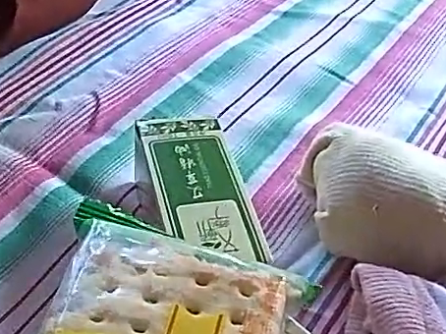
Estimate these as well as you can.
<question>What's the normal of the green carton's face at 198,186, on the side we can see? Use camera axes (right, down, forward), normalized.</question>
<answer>(0.13, -0.74, -0.66)</answer>
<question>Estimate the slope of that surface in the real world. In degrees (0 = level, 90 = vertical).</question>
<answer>2 deg</answer>
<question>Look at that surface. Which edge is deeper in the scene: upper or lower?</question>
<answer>Upper</answer>
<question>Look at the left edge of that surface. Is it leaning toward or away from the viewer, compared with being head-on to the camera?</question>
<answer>Toward</answer>
